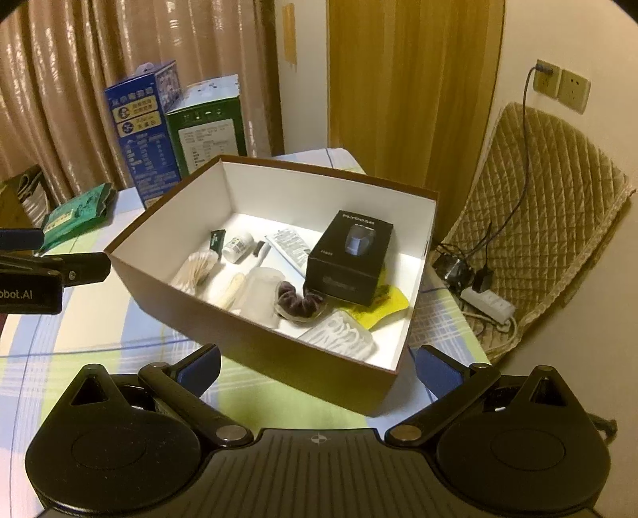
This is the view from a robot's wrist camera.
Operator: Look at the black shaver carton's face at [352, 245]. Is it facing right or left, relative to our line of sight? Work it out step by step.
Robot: Normal (right, down, forward): [0.10, -0.79, -0.61]
Result: right
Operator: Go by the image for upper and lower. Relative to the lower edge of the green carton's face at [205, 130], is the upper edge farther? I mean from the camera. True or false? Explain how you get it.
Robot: Normal (right, down, forward): [0.24, 0.68, -0.69]
Result: false
